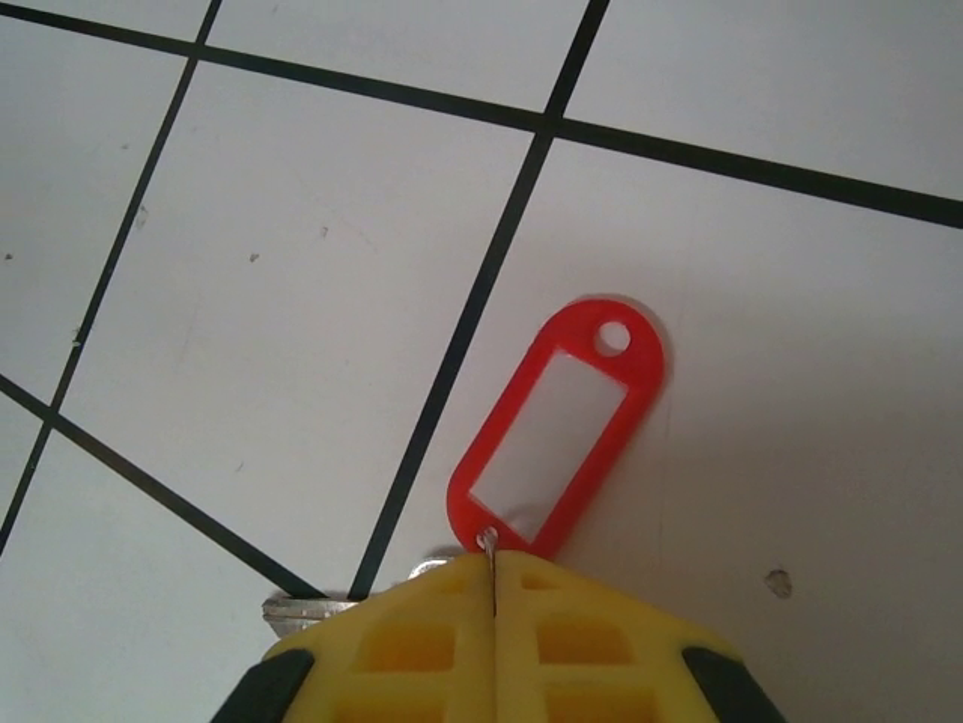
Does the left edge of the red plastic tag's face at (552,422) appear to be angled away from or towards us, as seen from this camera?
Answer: Away.
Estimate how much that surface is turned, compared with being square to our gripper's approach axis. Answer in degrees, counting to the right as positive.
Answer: -24
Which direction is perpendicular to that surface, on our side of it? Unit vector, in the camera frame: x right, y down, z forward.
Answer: [-0.37, -0.13, -0.92]
